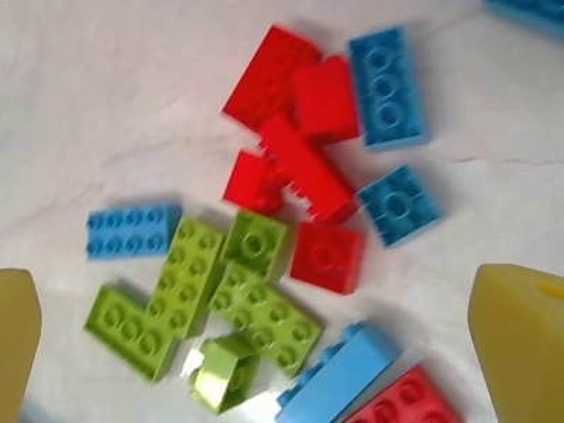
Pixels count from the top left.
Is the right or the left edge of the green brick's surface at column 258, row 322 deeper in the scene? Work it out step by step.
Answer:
Normal (right, down, forward): [-0.39, -0.03, -0.92]
Result: Left.
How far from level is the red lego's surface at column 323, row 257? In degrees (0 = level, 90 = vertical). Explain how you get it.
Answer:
Normal (right, down, forward): [-0.36, 0.02, -0.93]
Up: [-0.40, -0.06, -0.92]
Result: 5°.
